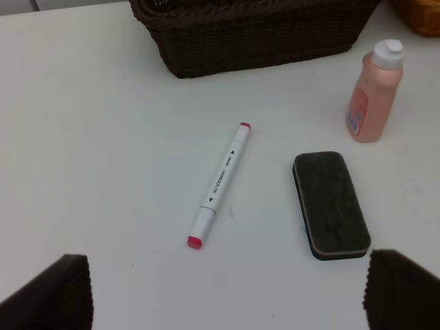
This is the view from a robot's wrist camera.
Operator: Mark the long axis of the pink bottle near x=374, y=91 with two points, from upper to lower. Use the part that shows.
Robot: x=388, y=38 and x=360, y=141
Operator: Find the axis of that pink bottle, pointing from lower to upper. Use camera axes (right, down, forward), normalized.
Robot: [-0.07, -0.63, -0.77]
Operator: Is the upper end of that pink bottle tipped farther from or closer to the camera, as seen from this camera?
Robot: closer
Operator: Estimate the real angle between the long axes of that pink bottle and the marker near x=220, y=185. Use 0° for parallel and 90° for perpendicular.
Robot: 88°
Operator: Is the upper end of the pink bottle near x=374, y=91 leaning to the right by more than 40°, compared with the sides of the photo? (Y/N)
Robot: N
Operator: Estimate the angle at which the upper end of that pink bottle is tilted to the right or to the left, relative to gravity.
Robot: left by 4°
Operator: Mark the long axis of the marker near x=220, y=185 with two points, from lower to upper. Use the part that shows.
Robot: x=191, y=247 and x=248, y=123
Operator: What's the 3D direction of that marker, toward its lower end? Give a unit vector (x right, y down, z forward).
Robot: [-0.36, 0.76, -0.55]
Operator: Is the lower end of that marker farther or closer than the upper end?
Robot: closer
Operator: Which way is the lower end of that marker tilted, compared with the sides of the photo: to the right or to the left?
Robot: left
